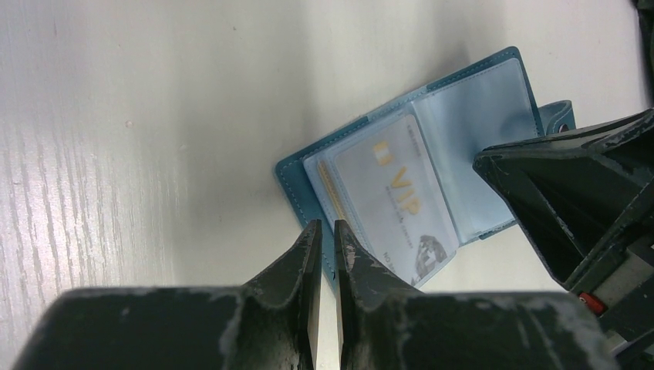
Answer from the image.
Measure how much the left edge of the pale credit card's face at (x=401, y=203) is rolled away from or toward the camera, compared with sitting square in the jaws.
toward by 27 degrees
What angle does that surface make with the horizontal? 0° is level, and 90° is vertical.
2 degrees
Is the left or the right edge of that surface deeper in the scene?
right
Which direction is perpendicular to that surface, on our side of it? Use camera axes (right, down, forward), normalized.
[0.44, 0.02, -0.90]
